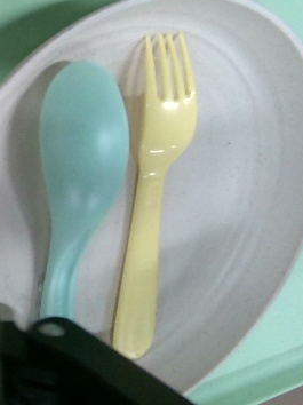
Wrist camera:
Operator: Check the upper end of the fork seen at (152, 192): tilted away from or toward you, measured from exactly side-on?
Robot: Toward
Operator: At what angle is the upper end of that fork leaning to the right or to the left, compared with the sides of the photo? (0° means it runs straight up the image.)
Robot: 9 deg right
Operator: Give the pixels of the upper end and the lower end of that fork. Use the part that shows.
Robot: (177, 33) and (125, 356)
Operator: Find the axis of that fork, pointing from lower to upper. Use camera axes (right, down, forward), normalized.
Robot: (0.15, -0.85, -0.51)
